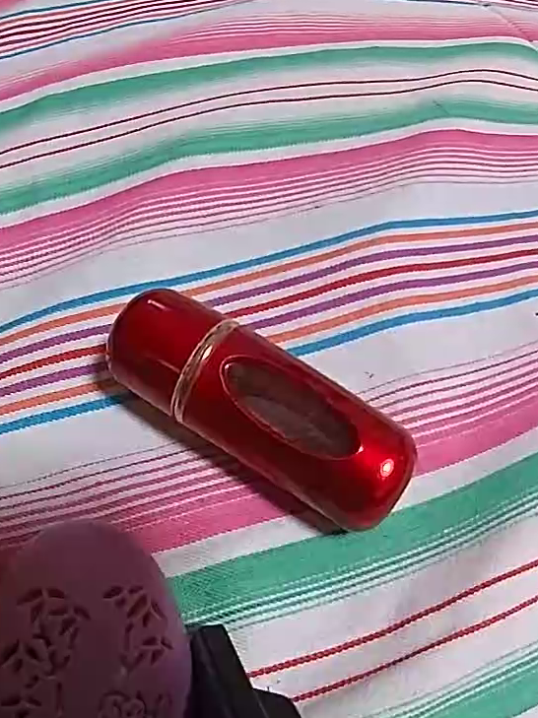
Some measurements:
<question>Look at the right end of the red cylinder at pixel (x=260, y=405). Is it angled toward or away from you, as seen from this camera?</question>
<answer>toward me</answer>
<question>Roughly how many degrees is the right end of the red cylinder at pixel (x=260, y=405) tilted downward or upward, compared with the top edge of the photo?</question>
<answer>32° downward</answer>
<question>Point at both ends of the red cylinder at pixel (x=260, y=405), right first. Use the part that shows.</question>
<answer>(x=399, y=497) and (x=116, y=319)</answer>
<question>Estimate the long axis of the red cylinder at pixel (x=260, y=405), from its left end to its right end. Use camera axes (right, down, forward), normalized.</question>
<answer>(0.84, 0.49, -0.21)</answer>
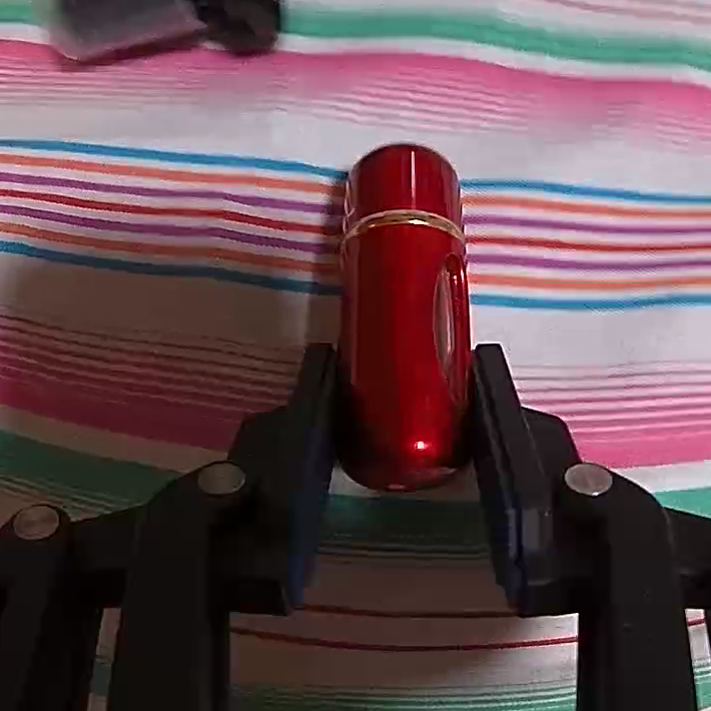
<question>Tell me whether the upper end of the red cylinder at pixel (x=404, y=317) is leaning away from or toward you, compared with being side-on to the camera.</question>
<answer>away from me</answer>
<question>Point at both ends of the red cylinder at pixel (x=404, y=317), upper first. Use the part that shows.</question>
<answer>(x=406, y=144) and (x=402, y=489)</answer>
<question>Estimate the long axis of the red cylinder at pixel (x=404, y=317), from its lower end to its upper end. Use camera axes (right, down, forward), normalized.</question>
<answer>(0.04, -0.97, 0.25)</answer>
